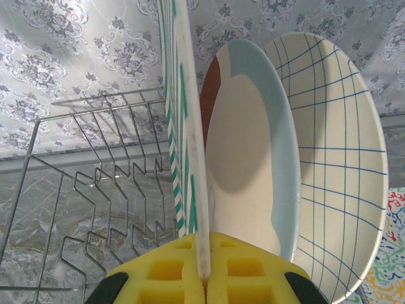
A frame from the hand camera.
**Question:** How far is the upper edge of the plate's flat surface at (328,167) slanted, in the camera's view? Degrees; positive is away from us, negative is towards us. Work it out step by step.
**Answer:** Normal (right, down, forward): [-0.97, 0.03, -0.22]
Result: -5

